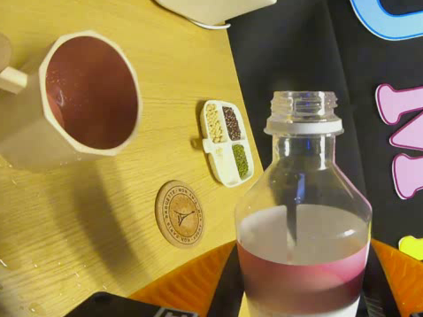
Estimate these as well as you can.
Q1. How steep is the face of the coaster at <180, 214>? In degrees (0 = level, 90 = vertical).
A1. 3 degrees.

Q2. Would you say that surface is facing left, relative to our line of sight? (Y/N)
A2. N

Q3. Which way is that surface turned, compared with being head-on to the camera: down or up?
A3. Up.

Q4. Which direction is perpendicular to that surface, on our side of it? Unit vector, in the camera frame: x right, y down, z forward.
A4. x=0.82, y=-0.25, z=-0.51

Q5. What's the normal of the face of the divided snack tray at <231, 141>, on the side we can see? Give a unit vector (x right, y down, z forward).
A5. x=0.80, y=-0.30, z=-0.53

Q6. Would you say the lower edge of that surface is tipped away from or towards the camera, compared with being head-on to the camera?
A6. Towards.

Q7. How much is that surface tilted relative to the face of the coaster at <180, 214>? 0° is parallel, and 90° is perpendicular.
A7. 3 degrees.

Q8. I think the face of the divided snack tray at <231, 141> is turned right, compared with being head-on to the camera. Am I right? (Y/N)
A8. Y

